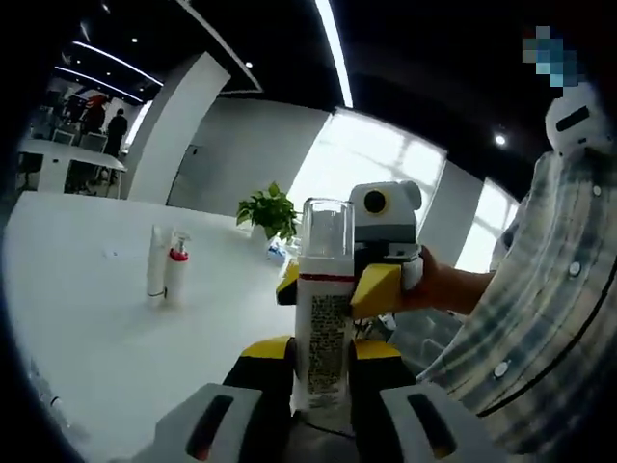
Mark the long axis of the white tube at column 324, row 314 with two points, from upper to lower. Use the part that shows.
column 328, row 199 and column 318, row 427
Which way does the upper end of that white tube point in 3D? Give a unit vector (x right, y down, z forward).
x=0.05, y=-0.95, z=0.31
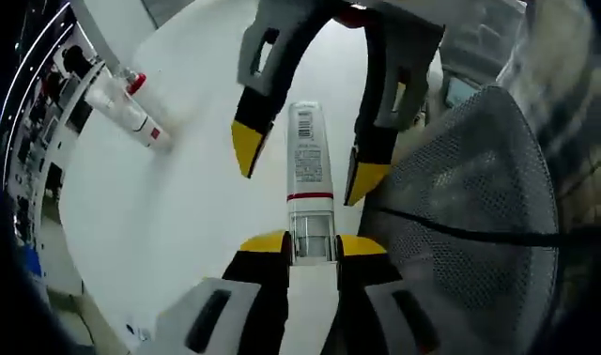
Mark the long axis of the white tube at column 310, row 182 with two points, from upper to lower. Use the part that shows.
column 304, row 101 and column 316, row 263
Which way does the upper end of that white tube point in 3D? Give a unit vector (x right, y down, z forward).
x=-0.05, y=-0.94, z=0.34
